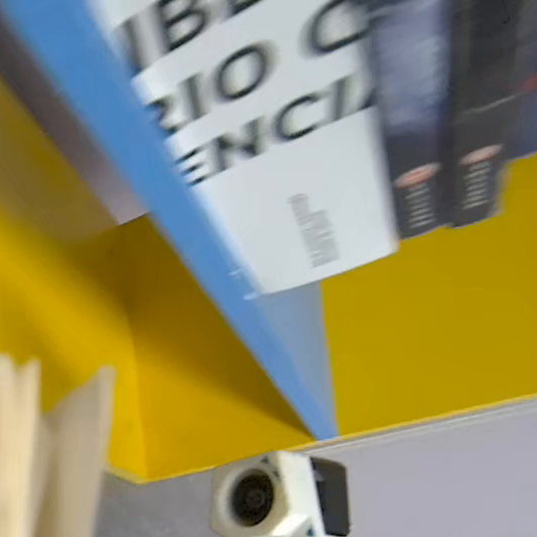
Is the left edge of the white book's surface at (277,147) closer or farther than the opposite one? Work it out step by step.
Normal (right, down, forward): (0.16, 0.90, -0.40)
Result: Closer.

